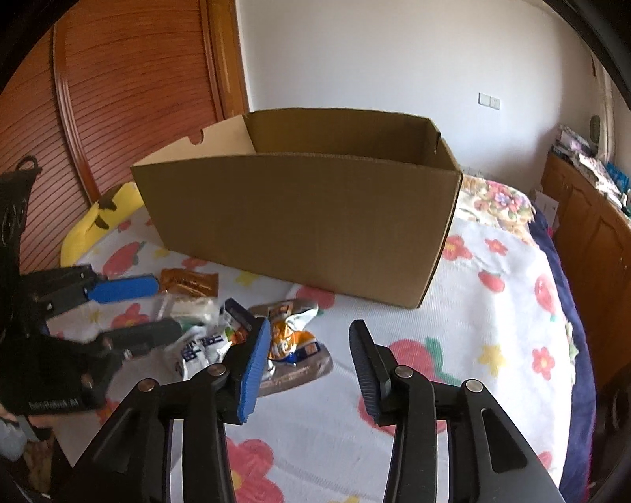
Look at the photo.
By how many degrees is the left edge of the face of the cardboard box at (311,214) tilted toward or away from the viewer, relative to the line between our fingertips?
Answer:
Away by 20°
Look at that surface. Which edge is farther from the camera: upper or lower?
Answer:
Lower
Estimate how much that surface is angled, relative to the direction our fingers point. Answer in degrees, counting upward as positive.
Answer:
-32
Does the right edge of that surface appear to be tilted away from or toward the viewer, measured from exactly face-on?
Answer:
Toward
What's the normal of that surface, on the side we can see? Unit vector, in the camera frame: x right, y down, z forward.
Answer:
(-0.33, 0.65, -0.68)
